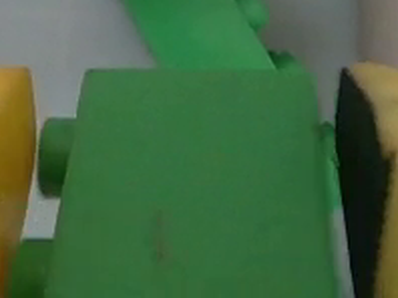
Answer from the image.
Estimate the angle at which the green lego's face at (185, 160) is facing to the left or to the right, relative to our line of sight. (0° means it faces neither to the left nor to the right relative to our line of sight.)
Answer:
0°.
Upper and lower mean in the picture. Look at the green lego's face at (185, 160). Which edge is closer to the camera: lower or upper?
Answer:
Lower.
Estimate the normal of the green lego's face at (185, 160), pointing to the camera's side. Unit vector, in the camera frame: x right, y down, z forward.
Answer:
x=0.01, y=-0.41, z=-0.91
